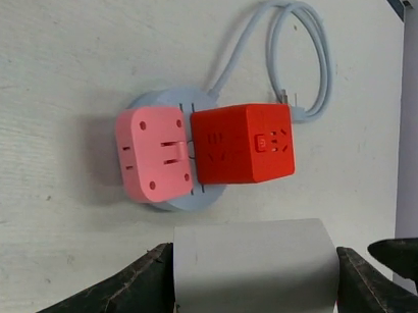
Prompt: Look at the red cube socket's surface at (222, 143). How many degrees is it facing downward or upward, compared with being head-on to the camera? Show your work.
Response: Normal (right, down, forward): [-0.70, 0.12, -0.71]
Result: 7 deg down.

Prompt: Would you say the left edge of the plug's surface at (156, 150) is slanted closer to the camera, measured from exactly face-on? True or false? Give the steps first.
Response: Normal (right, down, forward): [0.79, -0.07, -0.60]
Result: True.

